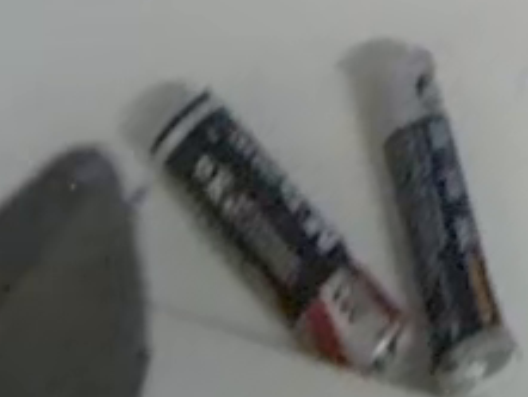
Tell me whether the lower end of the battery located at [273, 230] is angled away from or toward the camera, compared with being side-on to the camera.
toward
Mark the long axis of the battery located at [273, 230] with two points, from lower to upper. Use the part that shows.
[393, 368] and [156, 94]
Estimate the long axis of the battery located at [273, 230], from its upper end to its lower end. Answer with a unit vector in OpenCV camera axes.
[0.69, 0.70, -0.17]
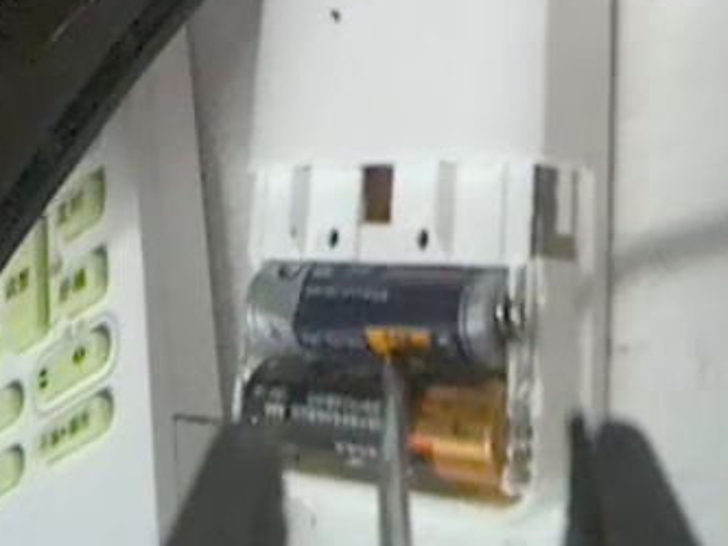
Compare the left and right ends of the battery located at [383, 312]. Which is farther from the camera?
left
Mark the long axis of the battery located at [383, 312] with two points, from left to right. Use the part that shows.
[246, 303] and [519, 322]
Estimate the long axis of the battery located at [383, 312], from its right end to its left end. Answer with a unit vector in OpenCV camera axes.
[-0.73, -0.04, 0.68]
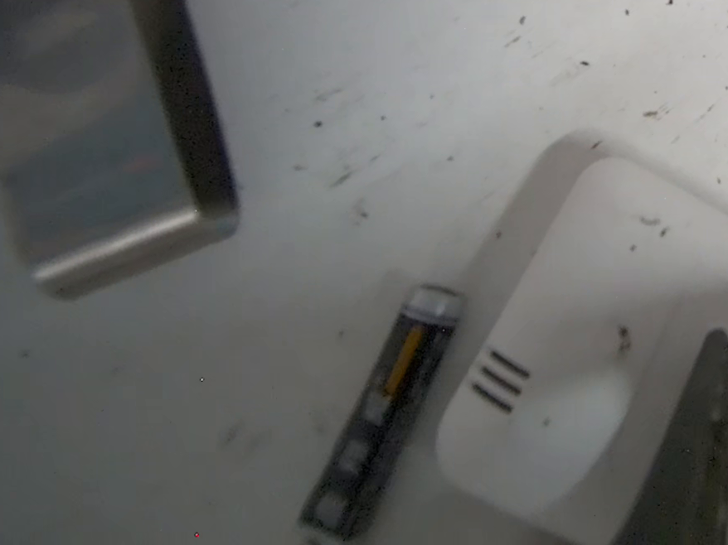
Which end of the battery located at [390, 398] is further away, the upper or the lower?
lower
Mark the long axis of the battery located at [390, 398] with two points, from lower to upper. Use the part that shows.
[327, 536] and [441, 287]
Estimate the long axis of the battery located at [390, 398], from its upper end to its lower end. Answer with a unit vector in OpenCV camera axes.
[-0.35, 0.92, 0.19]
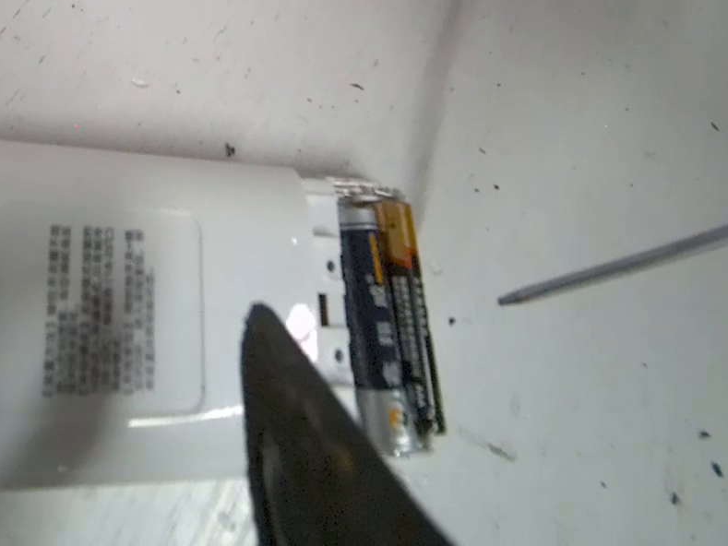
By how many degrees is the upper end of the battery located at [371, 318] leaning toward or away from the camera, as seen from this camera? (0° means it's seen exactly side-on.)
7° toward
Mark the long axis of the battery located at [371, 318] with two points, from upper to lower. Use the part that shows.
[359, 200] and [386, 455]
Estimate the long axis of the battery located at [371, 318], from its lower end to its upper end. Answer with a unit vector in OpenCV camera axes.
[-0.03, -1.00, -0.08]
